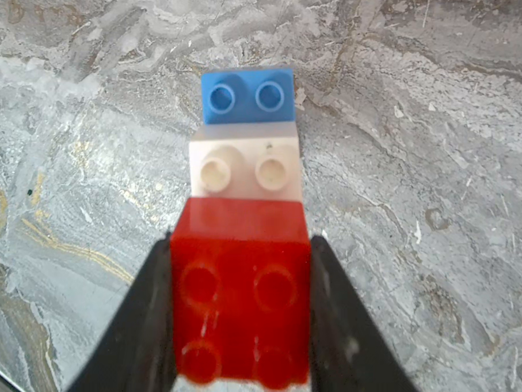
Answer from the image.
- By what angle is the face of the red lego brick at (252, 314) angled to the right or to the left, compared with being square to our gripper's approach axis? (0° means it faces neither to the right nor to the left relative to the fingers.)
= 1° to the left
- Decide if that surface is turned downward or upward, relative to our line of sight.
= Downward
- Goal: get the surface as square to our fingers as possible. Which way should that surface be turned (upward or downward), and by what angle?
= Turn it 32° downward
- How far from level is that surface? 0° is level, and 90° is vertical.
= 8°
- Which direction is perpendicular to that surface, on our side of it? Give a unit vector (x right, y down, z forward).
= [0.02, 0.25, -0.97]
